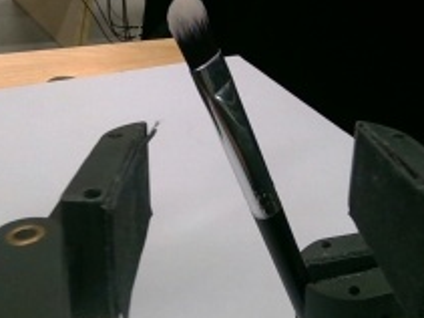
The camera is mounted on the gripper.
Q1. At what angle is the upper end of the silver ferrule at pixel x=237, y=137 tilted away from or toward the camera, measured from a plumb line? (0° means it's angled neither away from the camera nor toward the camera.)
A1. 4° toward the camera

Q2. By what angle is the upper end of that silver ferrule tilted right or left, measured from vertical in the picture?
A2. 22° left

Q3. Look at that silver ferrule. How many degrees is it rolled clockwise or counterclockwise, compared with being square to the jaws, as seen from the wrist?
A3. 22° counterclockwise

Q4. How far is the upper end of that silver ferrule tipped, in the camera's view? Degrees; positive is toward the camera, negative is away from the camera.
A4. 28

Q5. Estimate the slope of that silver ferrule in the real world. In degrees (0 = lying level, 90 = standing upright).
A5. 51°

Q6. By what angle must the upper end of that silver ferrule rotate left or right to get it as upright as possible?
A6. turn it 39° right

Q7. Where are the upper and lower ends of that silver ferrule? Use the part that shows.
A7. x=206, y=59 and x=270, y=216

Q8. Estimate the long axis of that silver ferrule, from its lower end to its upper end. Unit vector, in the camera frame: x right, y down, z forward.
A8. [-0.36, -0.80, -0.47]

